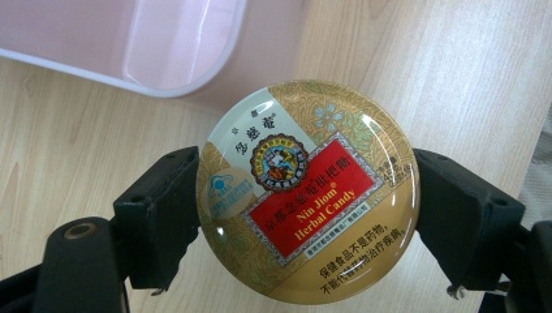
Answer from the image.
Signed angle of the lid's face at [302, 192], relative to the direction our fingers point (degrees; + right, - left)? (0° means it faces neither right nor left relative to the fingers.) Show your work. Normal (right, down, forward): x=-0.09, y=0.06, z=-0.99
Fingers: x=0.00, y=-0.30, z=0.95
Result: -6
